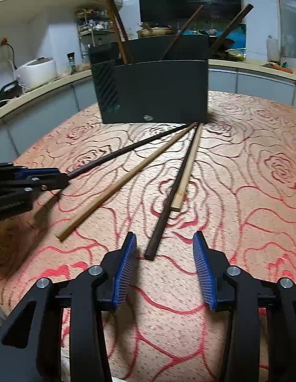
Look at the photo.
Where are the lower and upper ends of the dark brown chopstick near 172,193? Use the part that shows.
147,259 and 197,127

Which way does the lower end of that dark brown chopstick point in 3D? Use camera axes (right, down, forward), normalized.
(-0.35, 0.66, -0.67)

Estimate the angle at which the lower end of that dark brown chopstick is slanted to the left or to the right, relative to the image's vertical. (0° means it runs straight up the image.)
21 degrees left

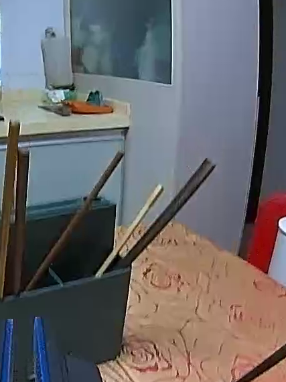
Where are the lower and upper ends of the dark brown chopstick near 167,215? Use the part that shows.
121,267 and 211,162

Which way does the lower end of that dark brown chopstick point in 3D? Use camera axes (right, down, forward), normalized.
(-0.64, 0.76, 0.11)

